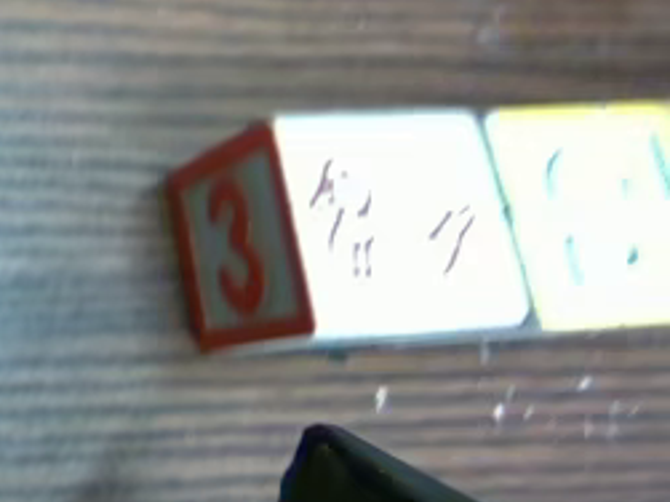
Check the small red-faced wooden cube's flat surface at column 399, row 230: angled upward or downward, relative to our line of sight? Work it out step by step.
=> Normal (right, down, forward): [0.57, -0.17, -0.80]
Result: Up.
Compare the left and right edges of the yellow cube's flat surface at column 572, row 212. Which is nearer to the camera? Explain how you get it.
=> Normal (right, down, forward): [0.58, -0.19, -0.79]
Result: Left.
